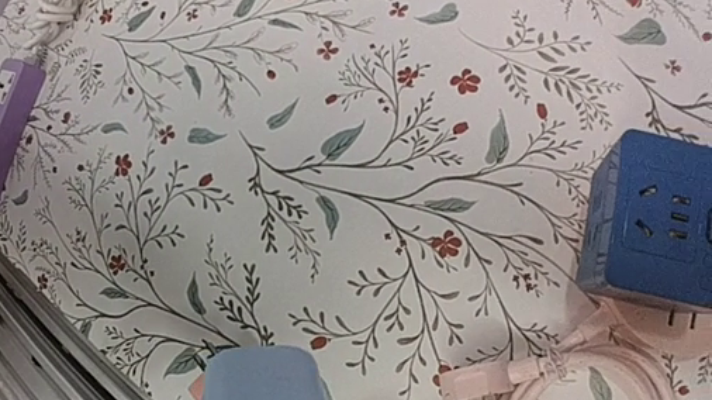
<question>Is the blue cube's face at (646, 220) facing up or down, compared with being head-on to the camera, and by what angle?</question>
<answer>10 degrees up.</answer>
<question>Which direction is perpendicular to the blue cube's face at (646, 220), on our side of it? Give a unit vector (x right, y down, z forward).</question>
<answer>[-0.29, -0.20, -0.93]</answer>
